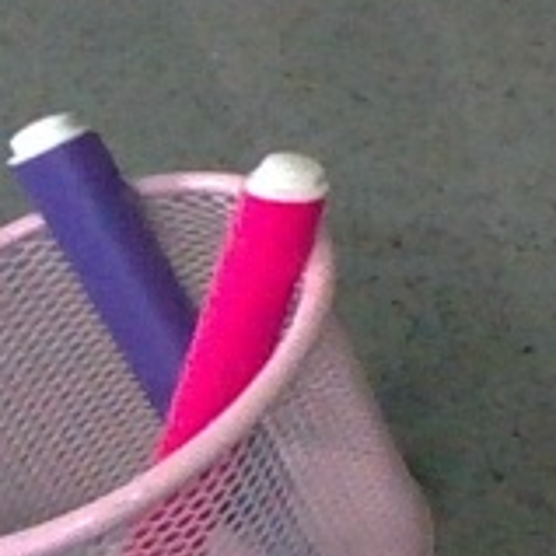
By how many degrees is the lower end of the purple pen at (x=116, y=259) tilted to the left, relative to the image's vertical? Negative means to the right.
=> -29
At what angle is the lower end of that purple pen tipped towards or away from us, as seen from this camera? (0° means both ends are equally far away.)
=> away by 8 deg
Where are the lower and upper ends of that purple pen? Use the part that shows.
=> (x=192, y=397) and (x=39, y=120)
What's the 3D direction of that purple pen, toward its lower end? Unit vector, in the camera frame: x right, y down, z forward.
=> [0.46, 0.87, 0.19]
